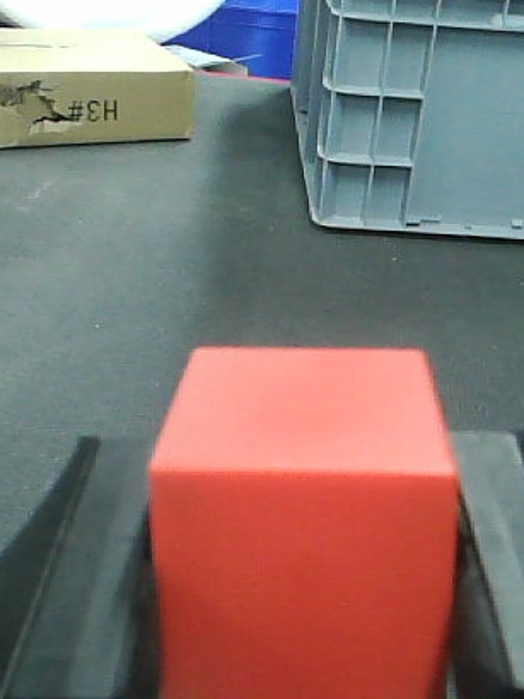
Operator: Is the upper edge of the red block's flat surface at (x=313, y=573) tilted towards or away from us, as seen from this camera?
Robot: Towards us.
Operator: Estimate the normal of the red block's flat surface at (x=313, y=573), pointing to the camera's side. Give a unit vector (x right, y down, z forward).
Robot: x=-0.03, y=0.44, z=-0.90
